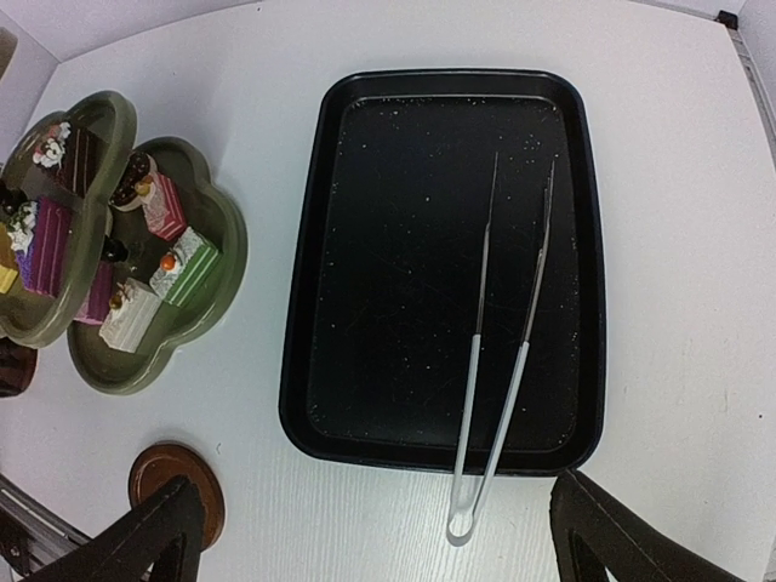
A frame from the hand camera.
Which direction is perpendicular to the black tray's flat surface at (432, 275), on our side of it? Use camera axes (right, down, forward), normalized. [-0.17, -0.23, -0.96]
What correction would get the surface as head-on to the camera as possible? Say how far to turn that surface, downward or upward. turn it 15 degrees downward
